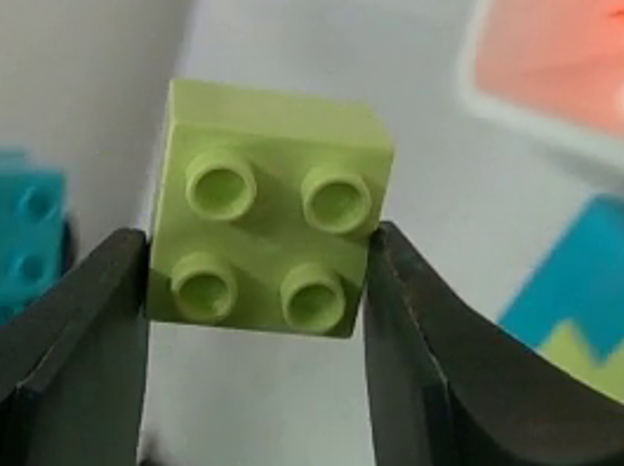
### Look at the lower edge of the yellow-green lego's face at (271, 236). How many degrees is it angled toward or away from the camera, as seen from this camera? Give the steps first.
Normal (right, down, forward): [0.11, 0.35, -0.93]
Result: away from the camera by 21°

